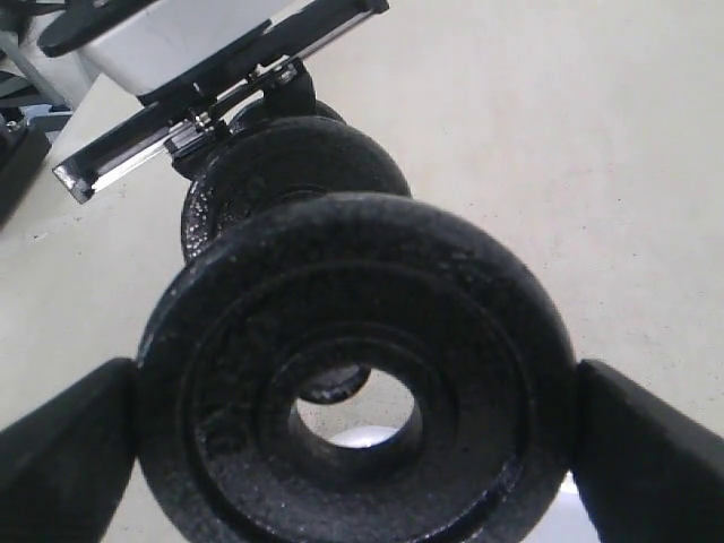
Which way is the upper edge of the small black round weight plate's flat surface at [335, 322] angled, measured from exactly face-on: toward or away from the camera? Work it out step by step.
Normal (right, down, forward): (0.05, 0.25, -0.97)
Result: Toward

